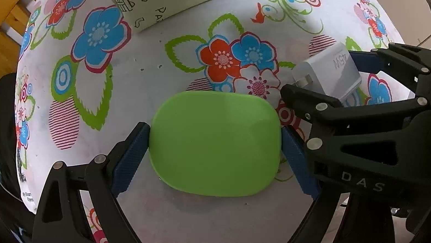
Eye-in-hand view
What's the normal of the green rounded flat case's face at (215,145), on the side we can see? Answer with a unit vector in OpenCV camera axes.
(0.01, -0.08, -1.00)
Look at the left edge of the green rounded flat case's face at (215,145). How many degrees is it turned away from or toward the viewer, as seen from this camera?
1 degree toward the viewer
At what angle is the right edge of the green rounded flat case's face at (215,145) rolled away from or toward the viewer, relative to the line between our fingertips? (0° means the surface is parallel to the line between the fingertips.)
0 degrees
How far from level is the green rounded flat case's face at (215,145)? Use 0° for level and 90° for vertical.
1 degree
